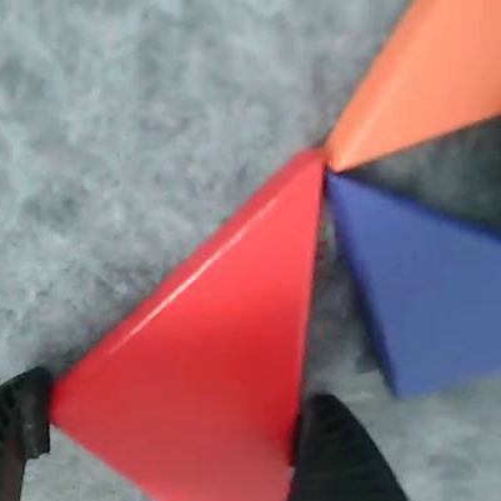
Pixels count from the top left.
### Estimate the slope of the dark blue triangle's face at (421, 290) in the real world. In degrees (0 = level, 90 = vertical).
4 degrees

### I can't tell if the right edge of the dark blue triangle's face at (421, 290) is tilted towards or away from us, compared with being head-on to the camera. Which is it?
away from us

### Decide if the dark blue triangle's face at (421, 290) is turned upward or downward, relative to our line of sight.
downward

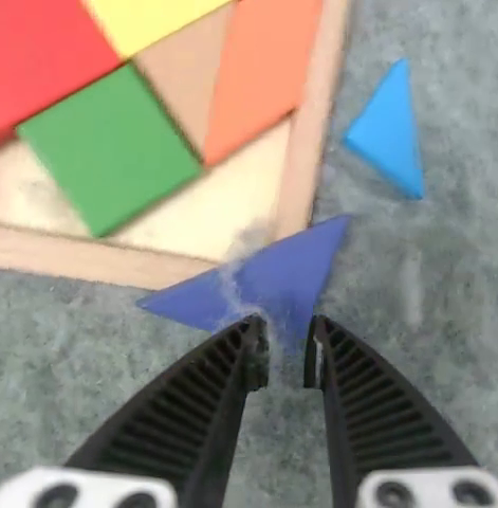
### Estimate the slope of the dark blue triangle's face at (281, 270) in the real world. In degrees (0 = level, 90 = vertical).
3 degrees

